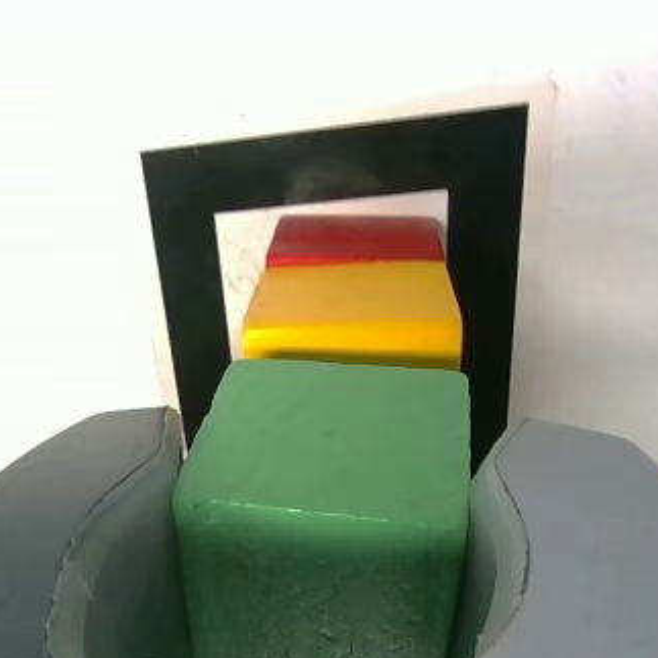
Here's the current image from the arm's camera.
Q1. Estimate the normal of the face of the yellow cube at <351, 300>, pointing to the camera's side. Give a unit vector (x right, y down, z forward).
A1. x=-0.02, y=-0.93, z=-0.37

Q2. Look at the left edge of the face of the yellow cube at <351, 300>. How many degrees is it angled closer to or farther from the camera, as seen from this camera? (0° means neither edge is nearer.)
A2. Farther by 2°.

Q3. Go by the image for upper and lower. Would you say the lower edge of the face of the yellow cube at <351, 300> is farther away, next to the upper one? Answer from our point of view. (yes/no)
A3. No.

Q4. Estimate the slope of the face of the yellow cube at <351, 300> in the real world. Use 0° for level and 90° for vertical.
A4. 88°.

